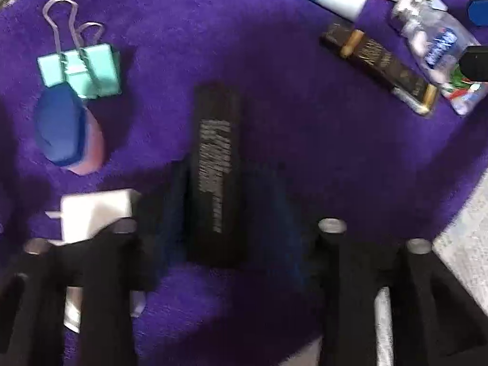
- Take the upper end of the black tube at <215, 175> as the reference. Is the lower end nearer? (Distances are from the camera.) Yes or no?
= Yes.
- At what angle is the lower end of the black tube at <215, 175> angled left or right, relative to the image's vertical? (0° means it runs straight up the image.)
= 2 degrees left.
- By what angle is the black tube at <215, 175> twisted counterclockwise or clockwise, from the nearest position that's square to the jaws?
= 1 degree clockwise.
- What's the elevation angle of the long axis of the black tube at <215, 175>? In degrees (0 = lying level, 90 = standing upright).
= 2 degrees.
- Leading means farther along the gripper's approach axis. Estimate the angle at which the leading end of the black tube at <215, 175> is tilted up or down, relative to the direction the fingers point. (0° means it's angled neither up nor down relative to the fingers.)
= 49 degrees up.
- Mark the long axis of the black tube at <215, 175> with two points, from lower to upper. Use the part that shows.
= <213, 268> and <218, 82>
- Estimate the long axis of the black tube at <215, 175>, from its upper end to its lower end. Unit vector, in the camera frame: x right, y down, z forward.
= x=0.00, y=0.99, z=-0.15
